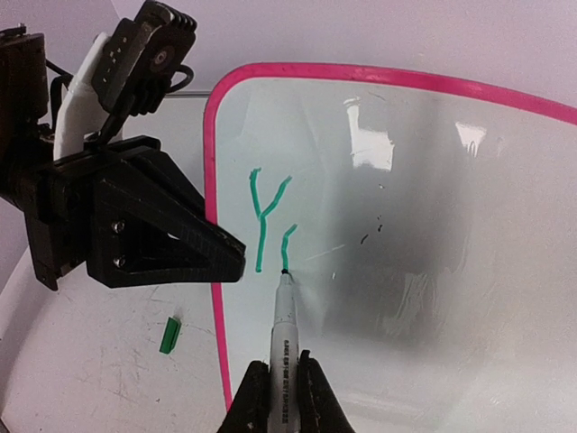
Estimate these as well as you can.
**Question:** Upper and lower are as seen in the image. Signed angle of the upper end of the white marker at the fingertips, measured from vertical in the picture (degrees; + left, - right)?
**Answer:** -1

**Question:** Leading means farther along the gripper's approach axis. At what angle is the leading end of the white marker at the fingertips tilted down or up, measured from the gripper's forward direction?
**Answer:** 2° down

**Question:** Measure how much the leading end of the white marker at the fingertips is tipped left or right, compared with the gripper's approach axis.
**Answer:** 1° right

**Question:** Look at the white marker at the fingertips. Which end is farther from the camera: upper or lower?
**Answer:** The upper end

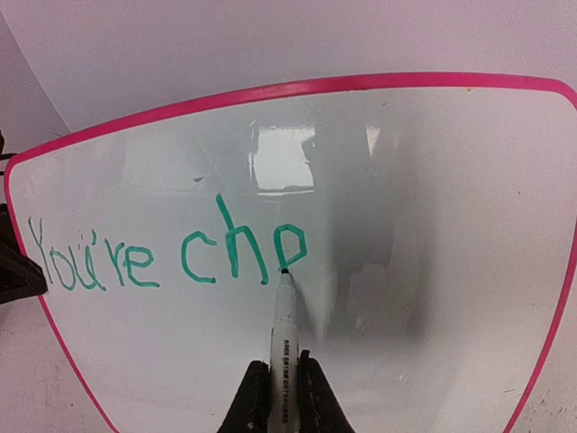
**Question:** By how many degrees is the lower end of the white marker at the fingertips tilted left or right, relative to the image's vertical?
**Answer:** 1° left

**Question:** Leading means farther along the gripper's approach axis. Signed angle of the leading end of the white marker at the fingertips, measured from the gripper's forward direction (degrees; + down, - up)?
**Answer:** 10

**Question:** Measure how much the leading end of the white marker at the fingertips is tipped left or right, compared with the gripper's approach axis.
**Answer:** 1° right

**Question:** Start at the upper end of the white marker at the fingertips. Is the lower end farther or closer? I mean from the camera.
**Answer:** Closer

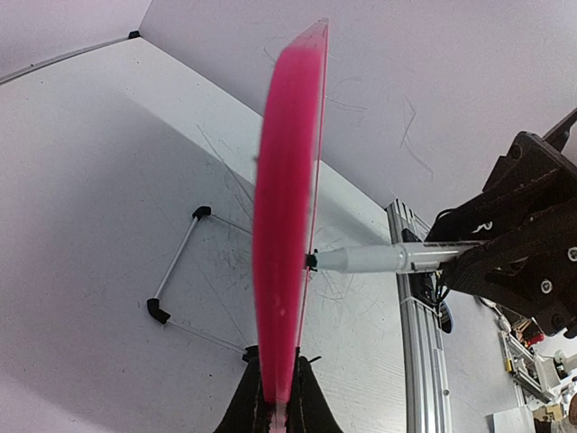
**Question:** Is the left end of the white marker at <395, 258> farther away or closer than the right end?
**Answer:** Closer

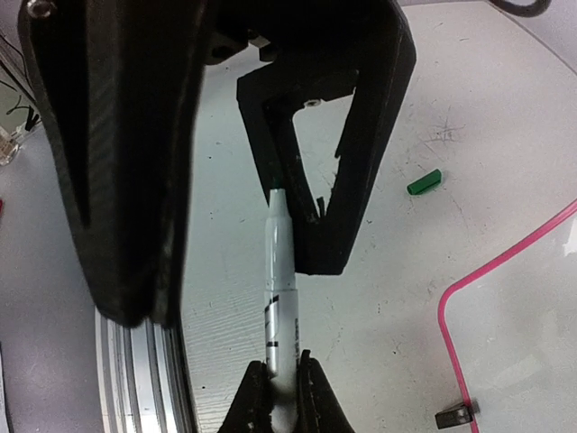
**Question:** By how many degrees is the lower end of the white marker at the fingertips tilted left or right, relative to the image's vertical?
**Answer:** 1° right

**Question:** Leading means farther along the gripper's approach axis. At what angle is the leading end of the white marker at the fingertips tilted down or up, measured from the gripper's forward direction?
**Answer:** 49° up

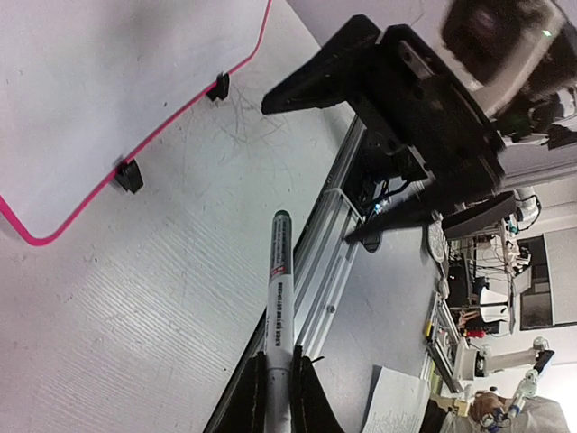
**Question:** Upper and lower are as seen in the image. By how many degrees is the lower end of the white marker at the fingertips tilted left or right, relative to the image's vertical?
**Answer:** 2° left

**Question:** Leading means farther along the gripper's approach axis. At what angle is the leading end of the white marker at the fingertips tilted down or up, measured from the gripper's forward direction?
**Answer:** 7° up

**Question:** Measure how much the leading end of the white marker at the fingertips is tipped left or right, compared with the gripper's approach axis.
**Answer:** 2° right

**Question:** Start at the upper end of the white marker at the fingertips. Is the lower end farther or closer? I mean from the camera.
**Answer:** Closer

